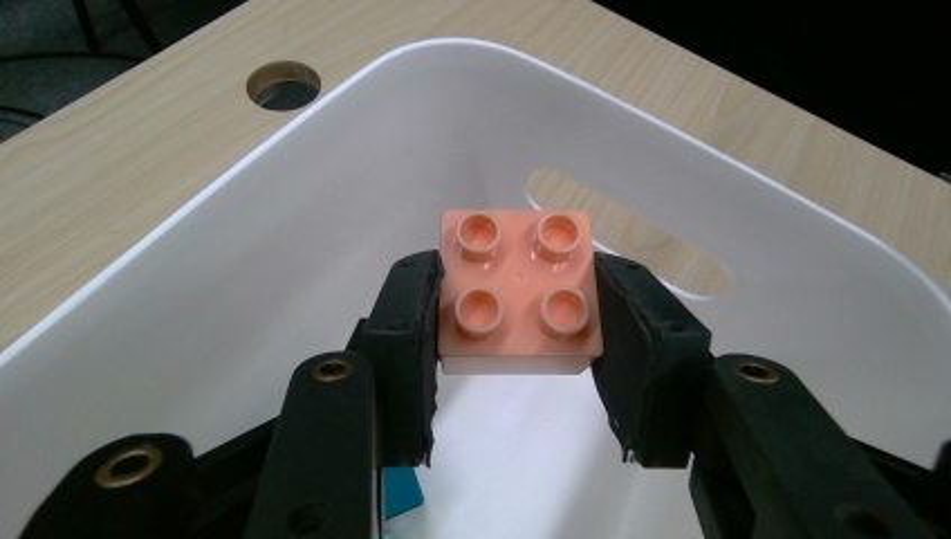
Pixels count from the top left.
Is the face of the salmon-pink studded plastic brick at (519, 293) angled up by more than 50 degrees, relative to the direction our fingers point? nope
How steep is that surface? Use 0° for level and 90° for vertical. 9 degrees
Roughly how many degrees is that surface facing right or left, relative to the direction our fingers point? 1 degree right
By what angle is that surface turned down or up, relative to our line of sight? 21 degrees up
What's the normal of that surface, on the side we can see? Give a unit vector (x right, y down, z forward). x=0.02, y=-0.40, z=-0.92
